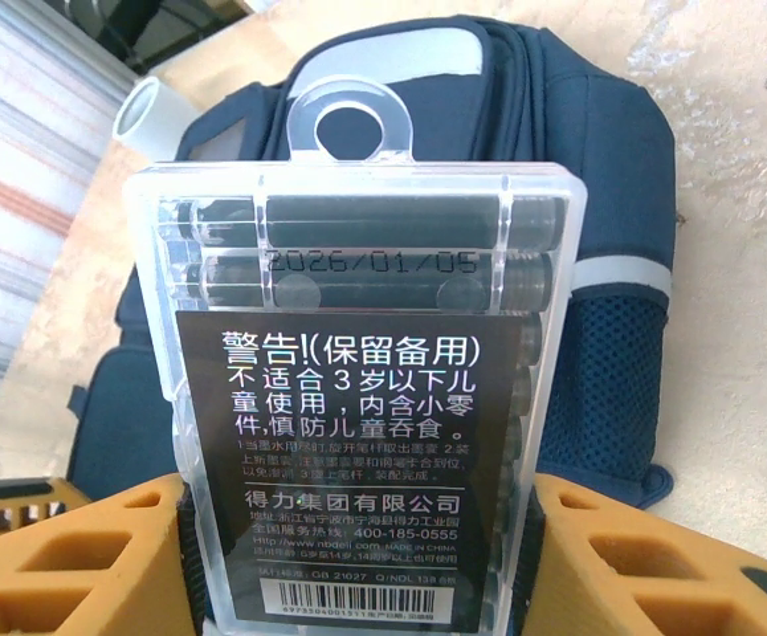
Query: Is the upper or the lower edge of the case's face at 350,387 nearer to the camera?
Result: Upper.
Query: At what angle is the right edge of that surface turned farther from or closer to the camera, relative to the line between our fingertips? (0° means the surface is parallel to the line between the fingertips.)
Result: Closer by 4°.
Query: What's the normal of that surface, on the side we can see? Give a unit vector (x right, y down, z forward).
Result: (-0.03, 0.38, -0.92)
